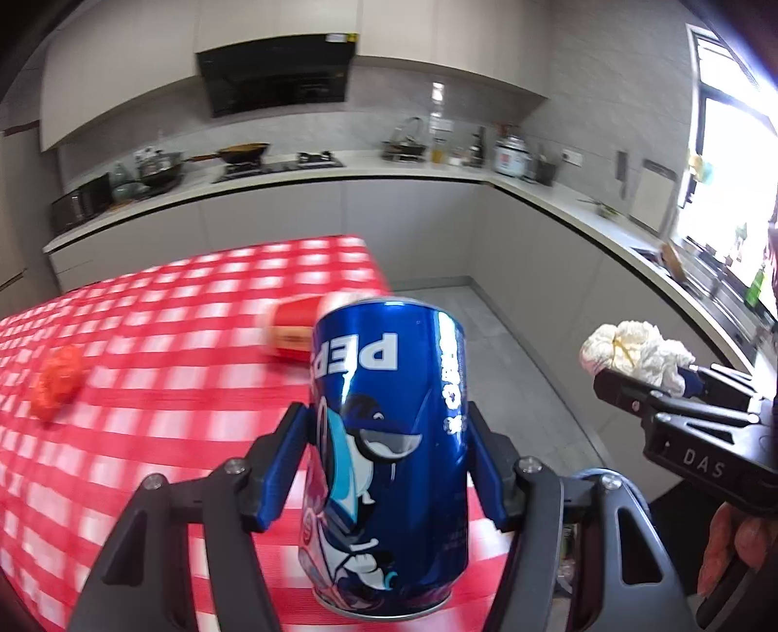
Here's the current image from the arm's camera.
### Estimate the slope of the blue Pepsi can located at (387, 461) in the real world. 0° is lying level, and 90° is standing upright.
25 deg

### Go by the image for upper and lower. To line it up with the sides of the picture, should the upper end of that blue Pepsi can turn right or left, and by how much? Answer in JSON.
{"turn": "right", "degrees": 2}

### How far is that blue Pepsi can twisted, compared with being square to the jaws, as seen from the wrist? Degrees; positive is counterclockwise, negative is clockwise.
3

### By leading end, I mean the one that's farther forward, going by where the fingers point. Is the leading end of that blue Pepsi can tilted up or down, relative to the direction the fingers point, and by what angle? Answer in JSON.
{"direction": "up", "degrees": 50}

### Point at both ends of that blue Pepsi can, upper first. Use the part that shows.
(380, 298) and (393, 619)

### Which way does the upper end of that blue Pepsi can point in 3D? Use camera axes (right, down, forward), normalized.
x=-0.05, y=-0.89, z=0.46

